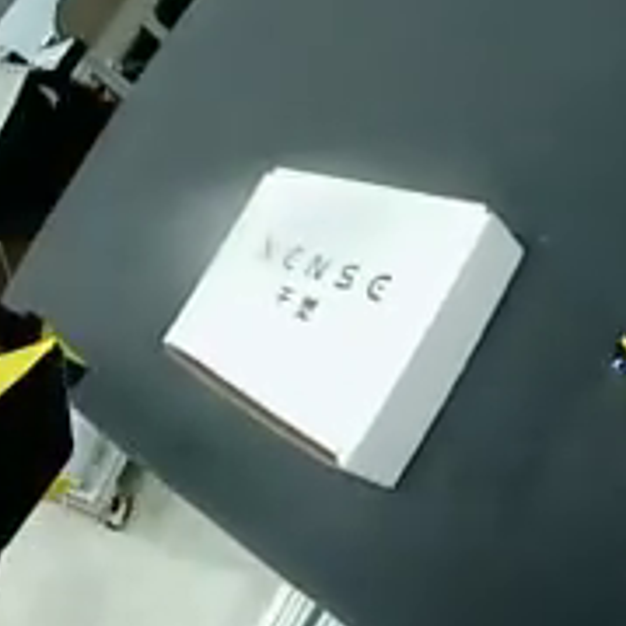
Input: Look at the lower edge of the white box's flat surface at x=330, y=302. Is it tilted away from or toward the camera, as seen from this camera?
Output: toward
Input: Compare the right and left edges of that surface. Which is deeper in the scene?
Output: left
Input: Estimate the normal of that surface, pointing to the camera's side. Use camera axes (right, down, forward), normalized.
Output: [-0.64, -0.44, -0.64]
